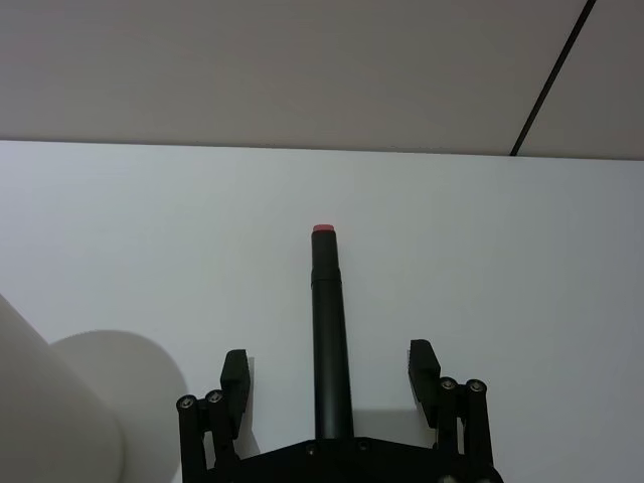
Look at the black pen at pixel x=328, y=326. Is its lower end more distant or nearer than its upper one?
nearer
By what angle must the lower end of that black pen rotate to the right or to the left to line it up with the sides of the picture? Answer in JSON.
{"turn": "left", "degrees": 3}
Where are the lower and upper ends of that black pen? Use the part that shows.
x=334, y=438 and x=322, y=224
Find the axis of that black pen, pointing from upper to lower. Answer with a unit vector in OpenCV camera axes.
x=0.04, y=0.77, z=-0.63
